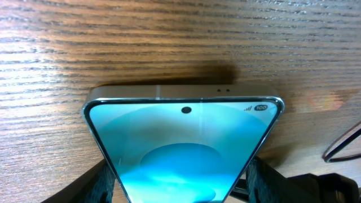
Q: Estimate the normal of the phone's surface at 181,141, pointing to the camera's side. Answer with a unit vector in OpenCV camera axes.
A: x=0.07, y=0.68, z=-0.73
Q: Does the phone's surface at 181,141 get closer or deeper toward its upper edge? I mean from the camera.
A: Closer.
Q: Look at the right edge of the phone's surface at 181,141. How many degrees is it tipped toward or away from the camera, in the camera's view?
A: Away from the camera by 7°.
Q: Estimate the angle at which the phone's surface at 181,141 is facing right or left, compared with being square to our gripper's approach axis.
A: Right by 4°.
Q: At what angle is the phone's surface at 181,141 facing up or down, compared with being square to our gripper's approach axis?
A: Down by 17°.
